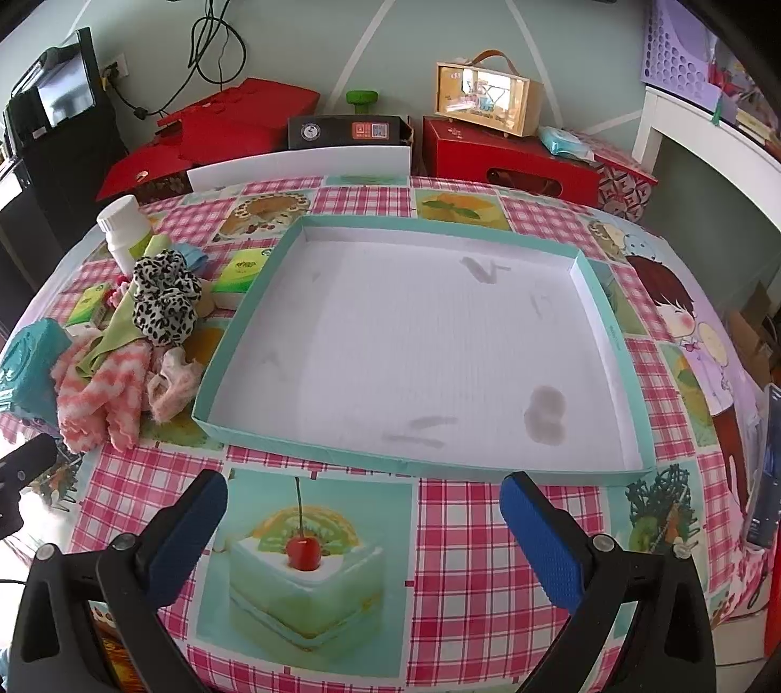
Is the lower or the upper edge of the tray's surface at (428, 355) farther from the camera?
upper
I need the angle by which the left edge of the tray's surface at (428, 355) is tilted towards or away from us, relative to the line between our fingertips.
3 deg away
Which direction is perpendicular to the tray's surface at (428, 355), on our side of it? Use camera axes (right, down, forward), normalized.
[0.02, -0.63, -0.78]
